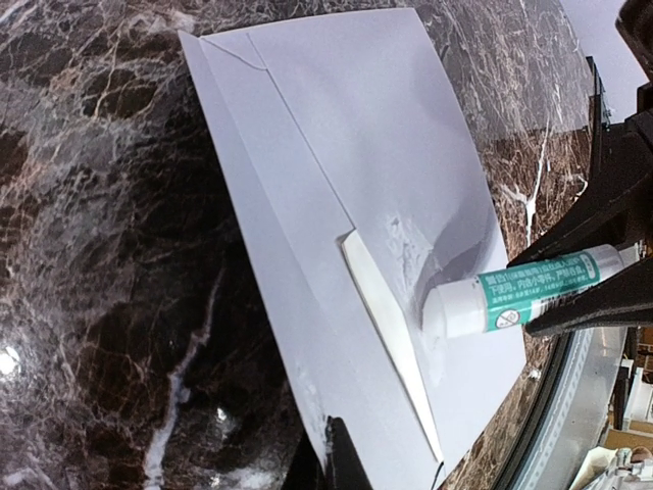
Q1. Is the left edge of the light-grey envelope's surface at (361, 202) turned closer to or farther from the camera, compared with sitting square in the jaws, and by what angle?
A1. 34° closer

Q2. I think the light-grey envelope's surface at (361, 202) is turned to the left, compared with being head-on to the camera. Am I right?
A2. no

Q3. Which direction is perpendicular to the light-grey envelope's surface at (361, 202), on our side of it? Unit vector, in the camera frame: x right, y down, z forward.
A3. x=0.57, y=-0.01, z=-0.82

